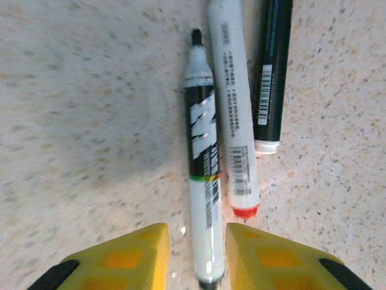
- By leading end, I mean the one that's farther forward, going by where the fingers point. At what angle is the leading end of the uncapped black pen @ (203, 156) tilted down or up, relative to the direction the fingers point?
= 73 deg up.
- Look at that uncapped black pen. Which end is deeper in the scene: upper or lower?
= Lower.
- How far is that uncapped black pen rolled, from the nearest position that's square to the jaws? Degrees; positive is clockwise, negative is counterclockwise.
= -3
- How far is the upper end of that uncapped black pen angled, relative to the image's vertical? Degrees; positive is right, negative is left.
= -3
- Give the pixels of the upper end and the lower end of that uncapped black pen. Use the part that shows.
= (195, 28) and (210, 289)
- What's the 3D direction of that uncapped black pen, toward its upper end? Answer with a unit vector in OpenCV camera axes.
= (-0.06, -0.99, -0.15)
